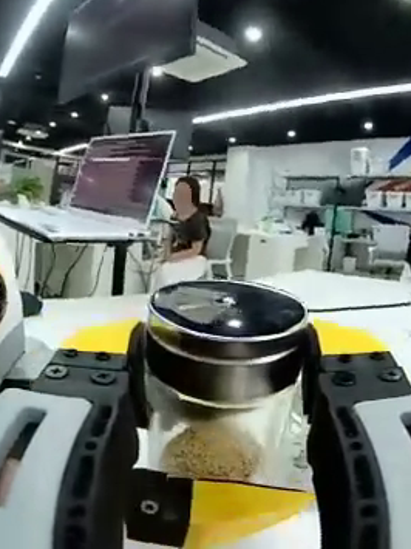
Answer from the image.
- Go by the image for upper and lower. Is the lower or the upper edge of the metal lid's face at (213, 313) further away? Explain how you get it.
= Normal (right, down, forward): [0.04, -0.92, -0.39]
Result: Upper
